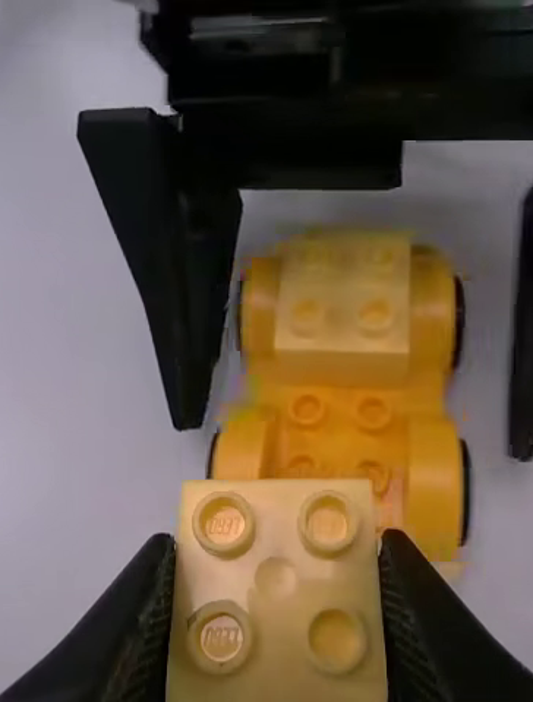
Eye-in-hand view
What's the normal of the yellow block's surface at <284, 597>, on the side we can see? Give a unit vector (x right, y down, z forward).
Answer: x=-0.04, y=-0.44, z=-0.90
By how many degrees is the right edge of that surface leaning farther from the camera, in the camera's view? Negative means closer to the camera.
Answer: -1
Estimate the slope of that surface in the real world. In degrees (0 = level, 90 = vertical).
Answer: 8°
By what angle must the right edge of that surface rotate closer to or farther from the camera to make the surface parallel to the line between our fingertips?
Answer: turn it 1° farther from the camera
